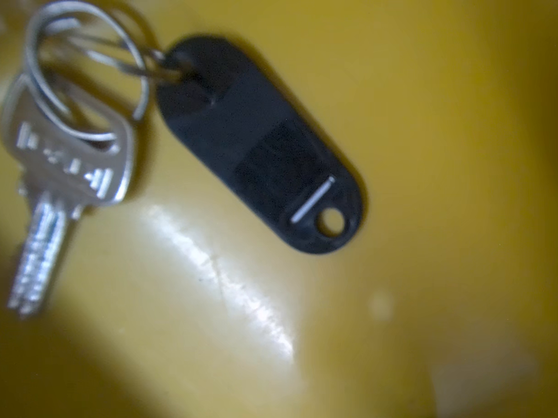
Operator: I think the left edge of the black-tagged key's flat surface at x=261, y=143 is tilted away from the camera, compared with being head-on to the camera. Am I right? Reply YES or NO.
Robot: YES
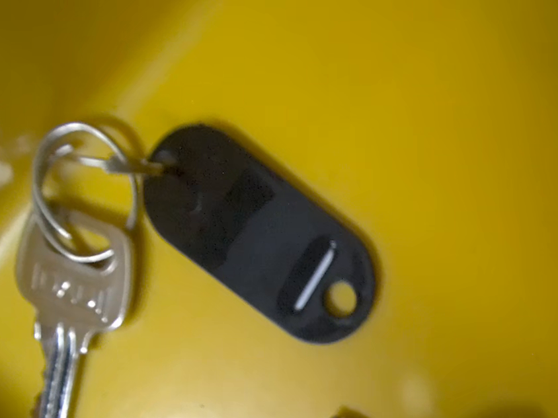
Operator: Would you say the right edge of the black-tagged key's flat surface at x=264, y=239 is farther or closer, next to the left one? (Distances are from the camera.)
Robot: closer
